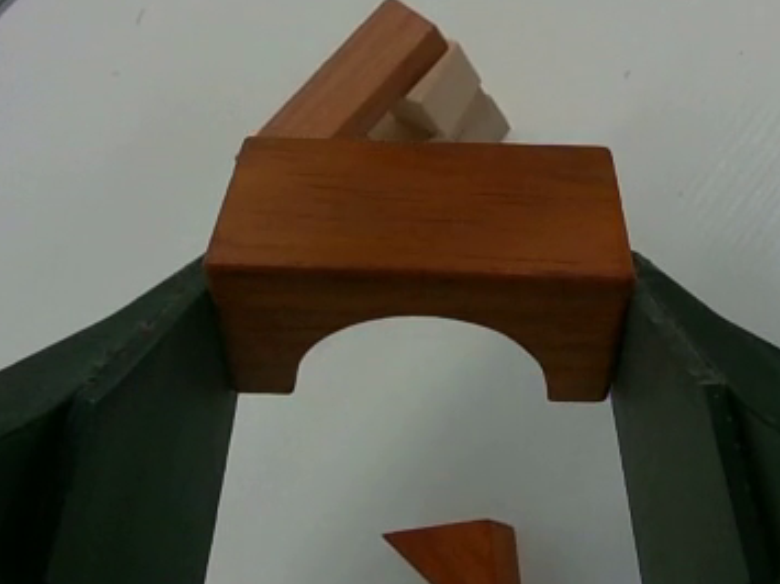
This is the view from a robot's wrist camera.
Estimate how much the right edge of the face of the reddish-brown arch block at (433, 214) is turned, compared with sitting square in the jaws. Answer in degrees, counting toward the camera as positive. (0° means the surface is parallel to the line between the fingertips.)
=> -2
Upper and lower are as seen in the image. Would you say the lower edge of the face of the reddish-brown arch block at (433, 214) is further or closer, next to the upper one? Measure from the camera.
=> closer
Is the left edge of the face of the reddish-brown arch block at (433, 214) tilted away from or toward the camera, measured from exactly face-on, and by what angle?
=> 0°
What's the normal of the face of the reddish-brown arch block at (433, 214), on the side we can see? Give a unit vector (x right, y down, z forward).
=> x=-0.04, y=-0.63, z=-0.77
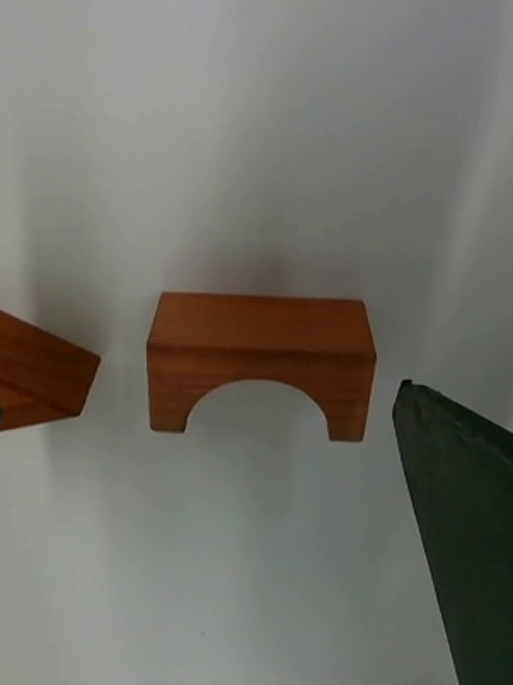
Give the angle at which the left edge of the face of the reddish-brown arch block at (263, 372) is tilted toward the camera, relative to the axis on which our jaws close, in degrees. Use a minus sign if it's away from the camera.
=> -4
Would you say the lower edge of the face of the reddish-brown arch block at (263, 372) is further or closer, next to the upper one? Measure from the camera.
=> further
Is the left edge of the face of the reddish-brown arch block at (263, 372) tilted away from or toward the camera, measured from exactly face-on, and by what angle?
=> away by 1°
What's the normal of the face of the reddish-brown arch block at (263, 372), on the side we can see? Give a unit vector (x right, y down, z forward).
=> x=-0.02, y=0.50, z=-0.87
